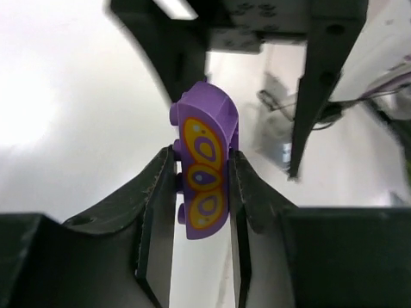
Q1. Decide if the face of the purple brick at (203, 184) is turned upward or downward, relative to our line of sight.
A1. Down.

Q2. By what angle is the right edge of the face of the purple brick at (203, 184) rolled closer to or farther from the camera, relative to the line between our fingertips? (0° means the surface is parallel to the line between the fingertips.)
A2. 7° closer.

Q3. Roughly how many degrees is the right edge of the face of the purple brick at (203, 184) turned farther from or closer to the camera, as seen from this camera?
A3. 10° closer.

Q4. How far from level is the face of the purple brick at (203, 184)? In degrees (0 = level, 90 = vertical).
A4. 62°.

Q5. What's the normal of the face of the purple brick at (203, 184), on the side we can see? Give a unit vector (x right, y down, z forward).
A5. [-0.15, 0.34, -0.93]

